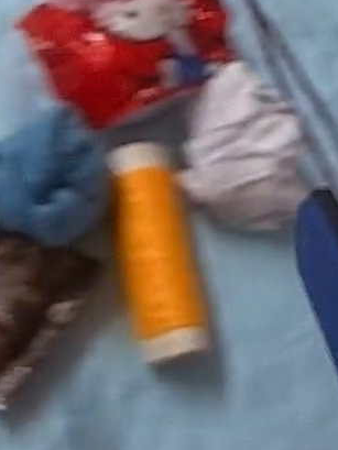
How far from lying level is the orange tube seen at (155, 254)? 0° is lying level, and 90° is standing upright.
3°.

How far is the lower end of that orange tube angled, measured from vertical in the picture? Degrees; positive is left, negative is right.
-10

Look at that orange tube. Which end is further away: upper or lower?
Upper.

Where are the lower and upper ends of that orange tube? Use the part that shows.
(174, 363) and (136, 144)

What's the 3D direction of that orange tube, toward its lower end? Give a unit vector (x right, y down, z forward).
(0.18, 0.95, -0.25)

